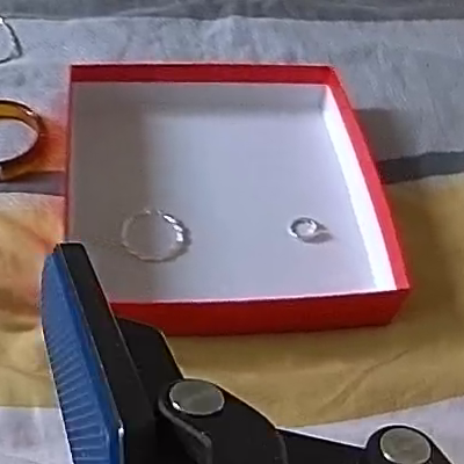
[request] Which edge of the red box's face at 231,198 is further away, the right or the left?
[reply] right
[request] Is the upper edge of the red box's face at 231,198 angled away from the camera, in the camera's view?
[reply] yes
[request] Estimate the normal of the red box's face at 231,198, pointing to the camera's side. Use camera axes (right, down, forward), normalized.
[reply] x=0.18, y=-0.62, z=-0.76
